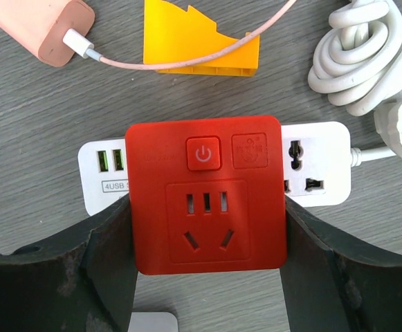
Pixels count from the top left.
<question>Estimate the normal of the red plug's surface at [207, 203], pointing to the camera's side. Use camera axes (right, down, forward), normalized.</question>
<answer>(-0.08, 0.07, -0.99)</answer>
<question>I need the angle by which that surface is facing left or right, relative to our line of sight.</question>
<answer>Left by 3 degrees.</answer>
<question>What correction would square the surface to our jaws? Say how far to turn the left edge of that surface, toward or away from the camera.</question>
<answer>Turn it toward the camera by 2 degrees.</answer>
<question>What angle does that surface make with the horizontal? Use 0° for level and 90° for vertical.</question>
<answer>5 degrees.</answer>
